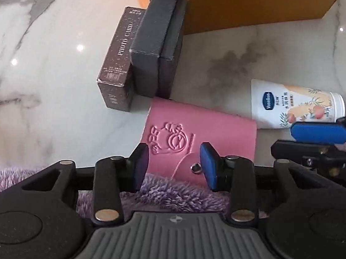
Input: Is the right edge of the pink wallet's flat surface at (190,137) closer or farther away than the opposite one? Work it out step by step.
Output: Normal (right, down, forward): [0.10, -0.34, -0.94]
Result: Farther away.
